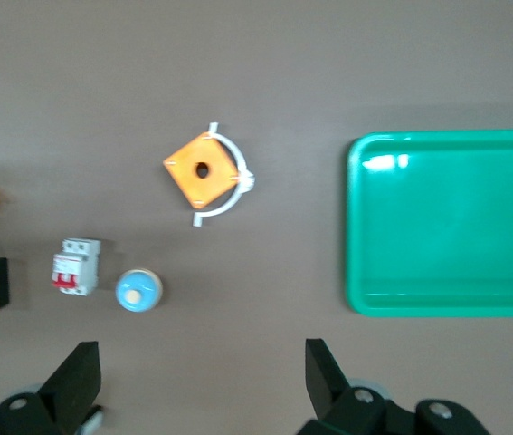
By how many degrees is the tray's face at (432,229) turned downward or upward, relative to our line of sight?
down by 7°
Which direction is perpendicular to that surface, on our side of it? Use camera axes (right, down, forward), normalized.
(0.05, 0.08, -1.00)
